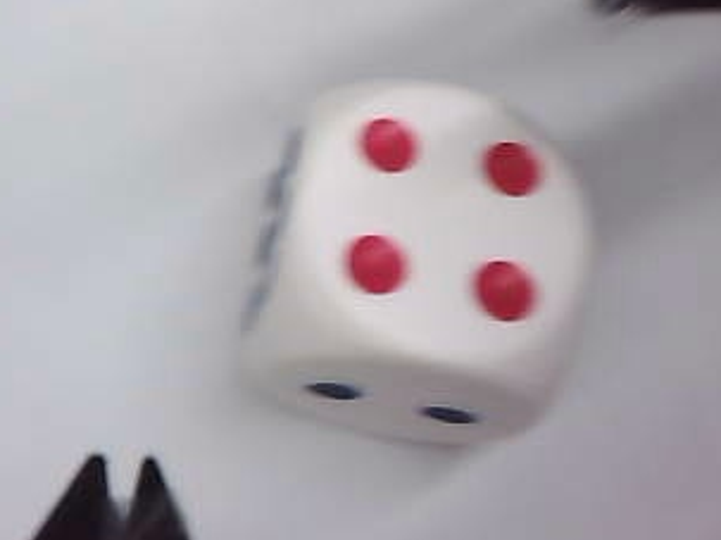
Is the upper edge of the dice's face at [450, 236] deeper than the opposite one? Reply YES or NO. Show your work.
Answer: Normal (right, down, forward): x=0.21, y=-0.32, z=-0.92
Result: YES
